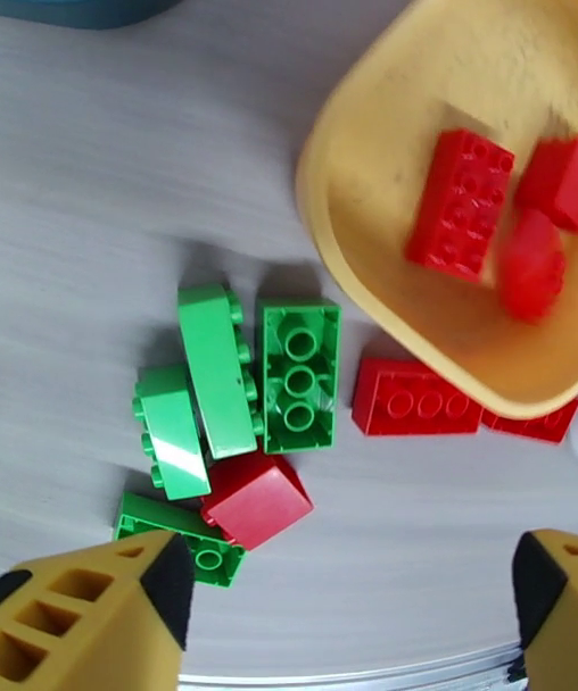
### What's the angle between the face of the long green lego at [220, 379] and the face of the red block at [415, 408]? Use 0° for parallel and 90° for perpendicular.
1°

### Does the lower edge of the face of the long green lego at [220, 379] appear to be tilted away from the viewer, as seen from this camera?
yes

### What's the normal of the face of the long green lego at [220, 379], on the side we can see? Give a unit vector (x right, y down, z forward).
(0.22, 0.27, -0.94)

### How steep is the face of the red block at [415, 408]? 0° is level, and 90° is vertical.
2°

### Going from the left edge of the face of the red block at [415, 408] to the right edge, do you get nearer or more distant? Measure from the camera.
more distant

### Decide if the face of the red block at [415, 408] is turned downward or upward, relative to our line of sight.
downward

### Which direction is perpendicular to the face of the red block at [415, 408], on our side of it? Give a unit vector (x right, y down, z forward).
(0.21, 0.25, -0.94)

